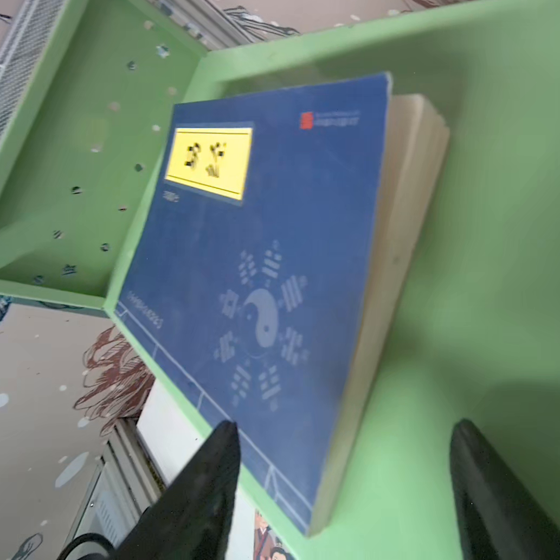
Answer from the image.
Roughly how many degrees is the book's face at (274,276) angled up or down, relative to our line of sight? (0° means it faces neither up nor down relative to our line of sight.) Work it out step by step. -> Normal (right, down, forward): [-0.77, -0.04, -0.63]
Result: Up by 4°
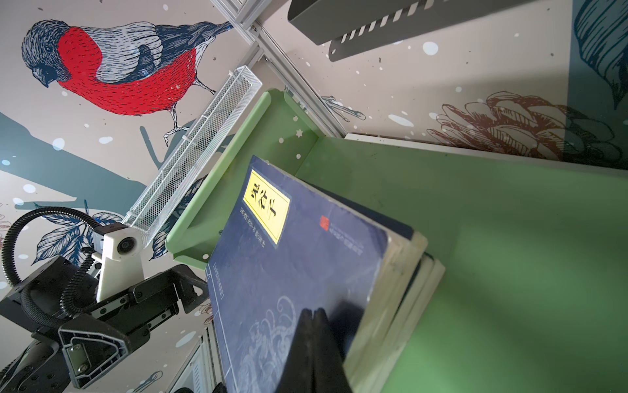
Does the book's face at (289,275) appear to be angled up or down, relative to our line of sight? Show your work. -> Normal (right, down, forward): [-0.75, -0.30, -0.59]
Result: Up
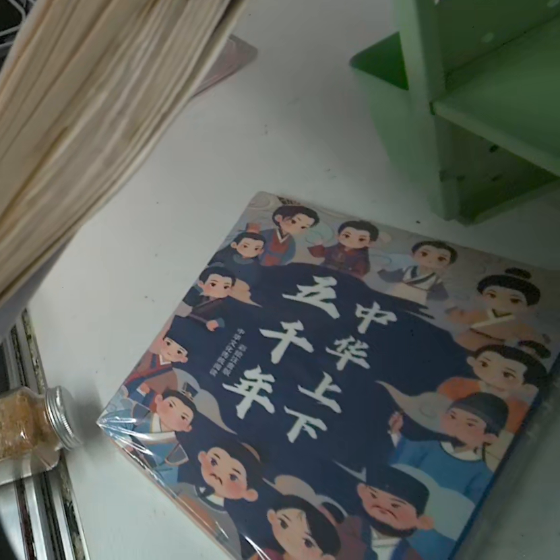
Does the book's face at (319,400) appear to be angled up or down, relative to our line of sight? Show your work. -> Normal (right, down, forward): [-0.16, -0.51, -0.84]
Result: Up
